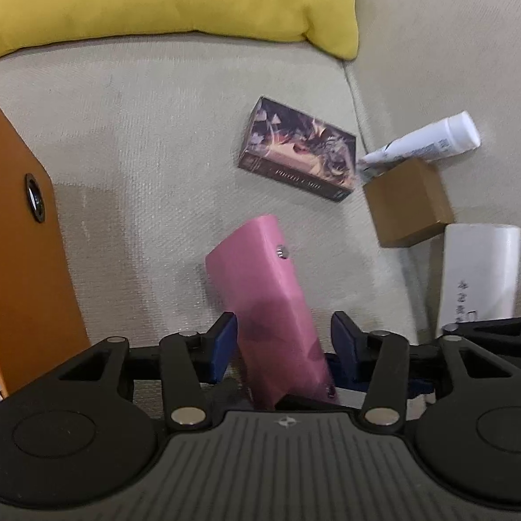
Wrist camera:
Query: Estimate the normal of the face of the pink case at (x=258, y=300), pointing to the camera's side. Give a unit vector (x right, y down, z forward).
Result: (-0.72, 0.09, -0.69)
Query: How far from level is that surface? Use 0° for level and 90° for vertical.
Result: 67 degrees
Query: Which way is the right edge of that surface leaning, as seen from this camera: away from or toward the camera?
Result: Toward
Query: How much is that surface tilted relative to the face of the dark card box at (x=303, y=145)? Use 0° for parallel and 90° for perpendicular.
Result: 68 degrees
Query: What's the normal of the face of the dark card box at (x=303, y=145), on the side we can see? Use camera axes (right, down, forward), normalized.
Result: (0.32, -0.26, -0.91)
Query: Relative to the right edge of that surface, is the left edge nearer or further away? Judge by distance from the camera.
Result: Nearer
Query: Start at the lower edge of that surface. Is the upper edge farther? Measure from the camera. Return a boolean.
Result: True
